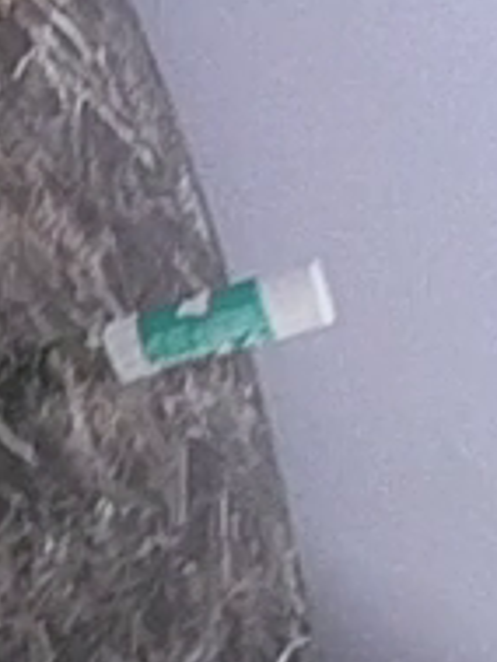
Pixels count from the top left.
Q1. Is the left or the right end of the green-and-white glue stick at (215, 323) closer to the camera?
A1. right

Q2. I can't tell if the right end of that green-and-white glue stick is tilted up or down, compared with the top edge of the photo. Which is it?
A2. up

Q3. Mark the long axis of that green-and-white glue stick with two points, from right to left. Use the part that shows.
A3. (329, 294) and (102, 354)

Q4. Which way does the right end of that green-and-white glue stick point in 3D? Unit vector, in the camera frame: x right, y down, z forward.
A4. (0.95, -0.26, -0.19)

